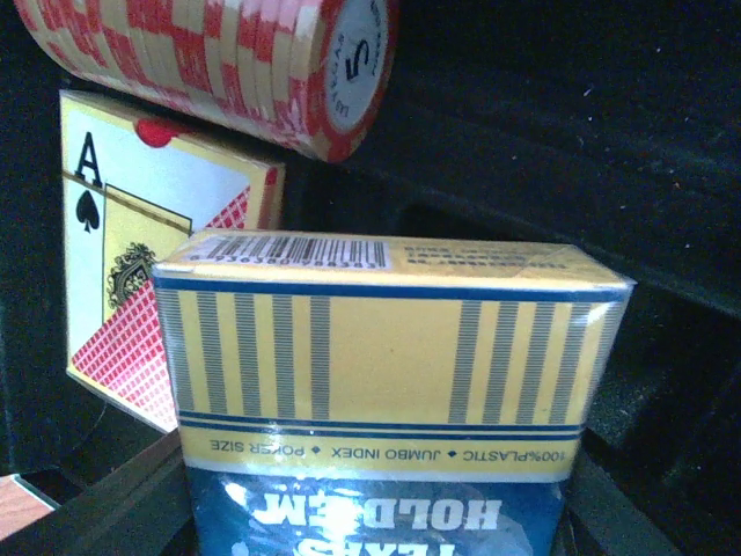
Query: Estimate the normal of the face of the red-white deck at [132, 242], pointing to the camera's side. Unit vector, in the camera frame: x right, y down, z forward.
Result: [-0.36, 0.29, -0.88]
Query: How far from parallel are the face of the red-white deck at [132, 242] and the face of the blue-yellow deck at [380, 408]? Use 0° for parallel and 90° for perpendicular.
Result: 22°.
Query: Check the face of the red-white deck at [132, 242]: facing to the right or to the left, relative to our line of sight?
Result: To the left.
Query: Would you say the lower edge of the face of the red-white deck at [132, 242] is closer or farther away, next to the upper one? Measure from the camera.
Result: Farther away.
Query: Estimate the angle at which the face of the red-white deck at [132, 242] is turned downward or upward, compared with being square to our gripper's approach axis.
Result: Upward by 7°.
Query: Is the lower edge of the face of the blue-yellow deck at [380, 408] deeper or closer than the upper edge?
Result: Deeper.
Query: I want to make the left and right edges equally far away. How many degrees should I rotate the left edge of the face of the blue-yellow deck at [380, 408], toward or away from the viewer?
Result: Turn it away from the viewer by 2°.
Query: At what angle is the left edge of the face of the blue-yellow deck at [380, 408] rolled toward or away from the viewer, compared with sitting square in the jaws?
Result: Toward the viewer by 2°.
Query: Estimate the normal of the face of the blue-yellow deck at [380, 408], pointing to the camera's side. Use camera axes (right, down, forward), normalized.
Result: [0.01, 0.31, -0.95]
